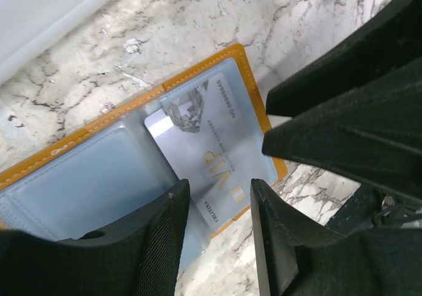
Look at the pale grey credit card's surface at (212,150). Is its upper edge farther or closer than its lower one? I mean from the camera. Closer.
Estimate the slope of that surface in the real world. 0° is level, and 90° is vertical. 1°.
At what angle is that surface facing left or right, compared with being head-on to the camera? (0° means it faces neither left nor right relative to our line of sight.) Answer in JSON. {"direction": "right", "degrees": 30}
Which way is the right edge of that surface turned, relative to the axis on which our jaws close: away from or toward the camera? Away.
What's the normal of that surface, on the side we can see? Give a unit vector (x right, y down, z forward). [0.49, 0.18, -0.85]
